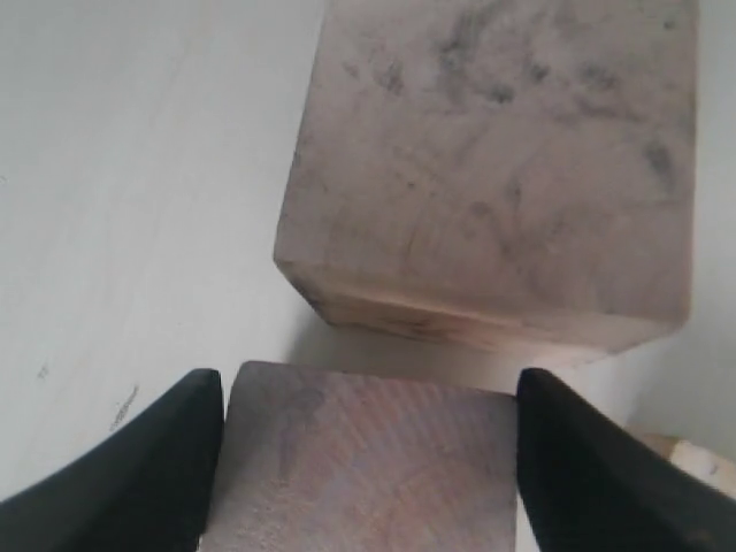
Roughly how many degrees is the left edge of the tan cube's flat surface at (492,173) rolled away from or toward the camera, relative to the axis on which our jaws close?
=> away from the camera by 7°
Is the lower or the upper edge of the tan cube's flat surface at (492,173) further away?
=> the upper edge
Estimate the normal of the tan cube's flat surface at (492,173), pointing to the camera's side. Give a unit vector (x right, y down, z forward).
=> (-0.09, -0.23, -0.97)
